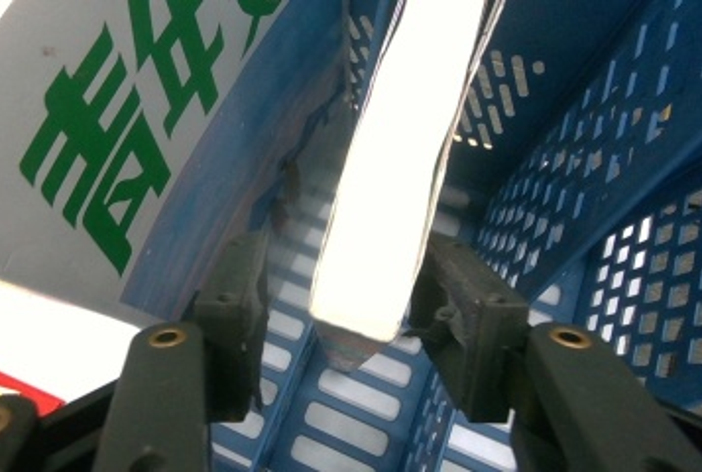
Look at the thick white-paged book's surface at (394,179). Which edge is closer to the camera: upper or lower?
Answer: lower
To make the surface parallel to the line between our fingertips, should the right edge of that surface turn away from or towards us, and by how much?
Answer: turn it 3° away from us
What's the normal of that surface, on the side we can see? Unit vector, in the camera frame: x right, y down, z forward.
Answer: [0.07, -0.30, -0.95]
